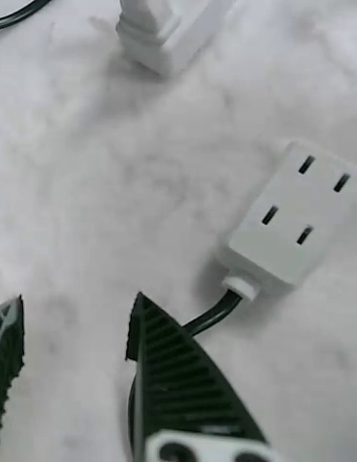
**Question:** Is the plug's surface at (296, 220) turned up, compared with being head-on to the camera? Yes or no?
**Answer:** yes

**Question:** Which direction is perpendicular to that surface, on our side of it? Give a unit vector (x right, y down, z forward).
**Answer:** x=0.05, y=-0.28, z=-0.96

